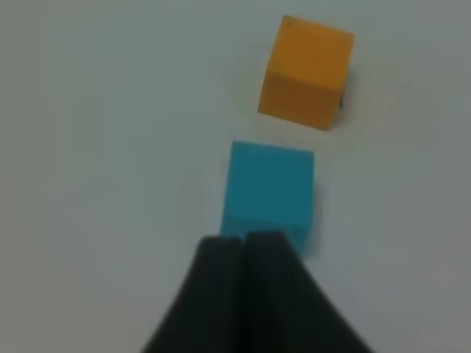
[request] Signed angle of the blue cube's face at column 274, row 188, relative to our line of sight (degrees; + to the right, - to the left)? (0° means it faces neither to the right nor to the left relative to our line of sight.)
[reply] 10
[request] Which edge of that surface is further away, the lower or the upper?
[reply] The upper edge
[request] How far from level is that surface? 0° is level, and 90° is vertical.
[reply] 0°
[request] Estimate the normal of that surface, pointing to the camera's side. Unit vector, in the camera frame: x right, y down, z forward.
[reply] x=0.10, y=-0.50, z=-0.86
